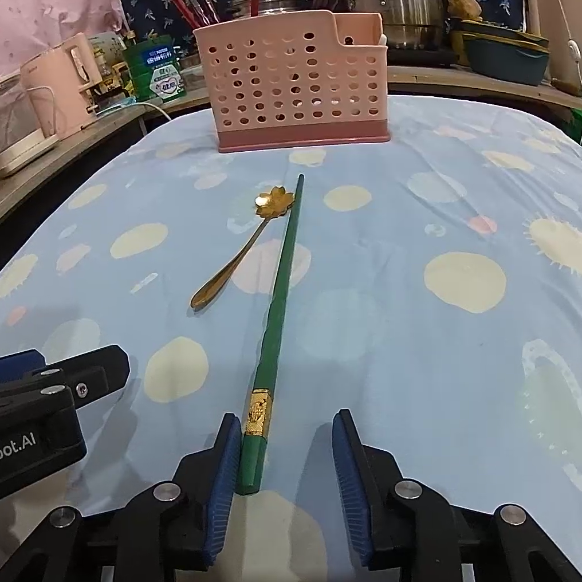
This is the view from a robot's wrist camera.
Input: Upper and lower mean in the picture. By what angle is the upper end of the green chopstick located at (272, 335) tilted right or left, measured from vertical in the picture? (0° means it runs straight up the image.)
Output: Right by 10°
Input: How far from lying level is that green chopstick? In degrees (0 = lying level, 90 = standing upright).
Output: 2°
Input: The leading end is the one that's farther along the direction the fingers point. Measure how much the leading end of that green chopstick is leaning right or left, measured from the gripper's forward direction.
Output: Right by 7°
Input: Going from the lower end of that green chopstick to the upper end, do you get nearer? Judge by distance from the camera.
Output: No
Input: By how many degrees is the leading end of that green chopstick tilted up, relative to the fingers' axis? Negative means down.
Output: 34
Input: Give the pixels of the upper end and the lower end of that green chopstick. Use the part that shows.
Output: (301, 174) and (245, 496)
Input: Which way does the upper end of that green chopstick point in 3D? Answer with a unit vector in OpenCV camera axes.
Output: x=0.09, y=-0.65, z=0.75
